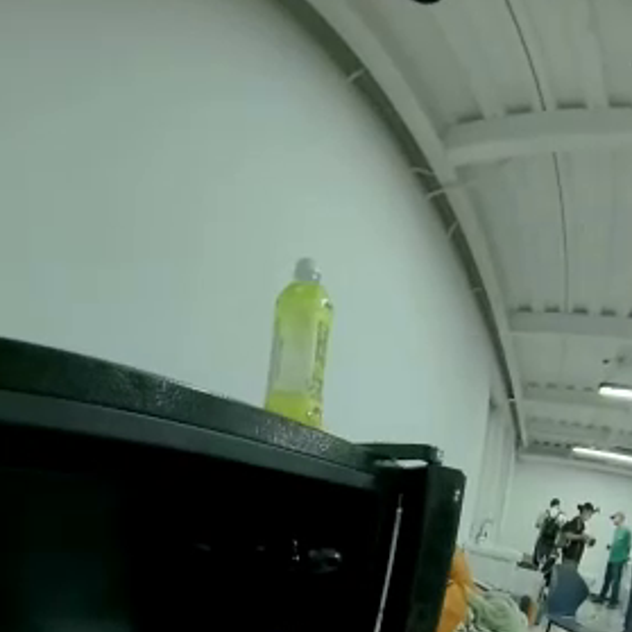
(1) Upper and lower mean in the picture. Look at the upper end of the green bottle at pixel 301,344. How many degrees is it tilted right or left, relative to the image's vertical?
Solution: 4 deg right.
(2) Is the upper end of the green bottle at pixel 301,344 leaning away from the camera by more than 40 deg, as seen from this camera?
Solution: No.
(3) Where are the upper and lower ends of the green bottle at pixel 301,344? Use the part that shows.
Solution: 306,259 and 294,424
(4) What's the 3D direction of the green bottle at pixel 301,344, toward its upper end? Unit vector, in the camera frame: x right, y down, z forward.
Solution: x=0.05, y=-0.87, z=0.49
